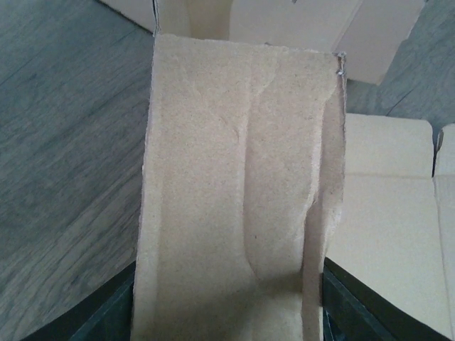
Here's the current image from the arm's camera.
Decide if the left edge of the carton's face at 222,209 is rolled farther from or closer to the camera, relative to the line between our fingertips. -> closer
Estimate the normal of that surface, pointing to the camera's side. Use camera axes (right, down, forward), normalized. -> (0.12, -0.09, -0.99)
